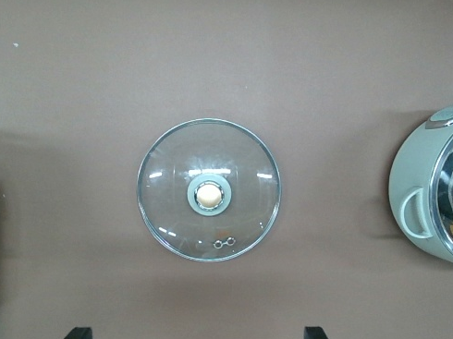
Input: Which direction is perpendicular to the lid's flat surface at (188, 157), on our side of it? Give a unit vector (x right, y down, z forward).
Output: x=0.03, y=0.02, z=-1.00
